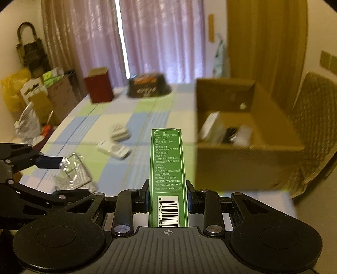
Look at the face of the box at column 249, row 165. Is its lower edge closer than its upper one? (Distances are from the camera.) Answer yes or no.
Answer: No.
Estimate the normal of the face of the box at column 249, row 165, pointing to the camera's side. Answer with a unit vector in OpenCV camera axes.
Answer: (-0.15, 0.63, -0.77)
